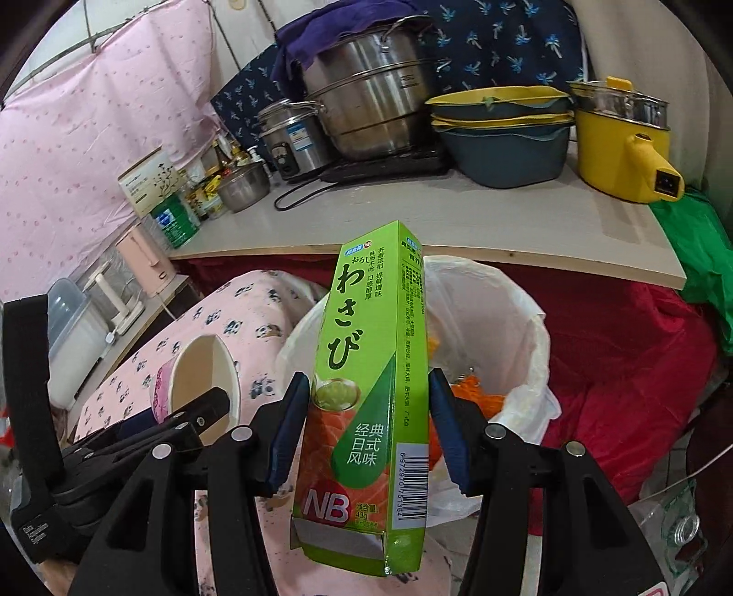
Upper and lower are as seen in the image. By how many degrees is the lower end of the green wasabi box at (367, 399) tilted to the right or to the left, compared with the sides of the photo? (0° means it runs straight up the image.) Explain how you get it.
Ends: lower (345, 572); upper (386, 220)
Result: 7 deg to the left

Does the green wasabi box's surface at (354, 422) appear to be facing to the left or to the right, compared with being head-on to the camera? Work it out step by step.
Normal (right, down, forward): x=-0.48, y=-0.54, z=-0.69
Result: to the left

